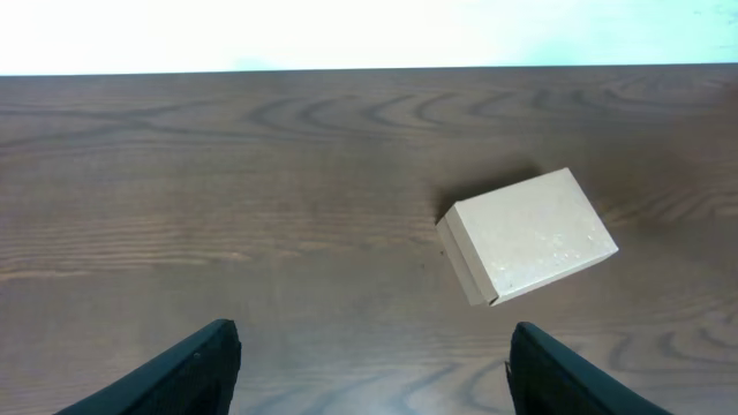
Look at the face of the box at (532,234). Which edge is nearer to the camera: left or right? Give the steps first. Normal (right, down, forward): x=0.10, y=-0.40, z=-0.91
Result: Left
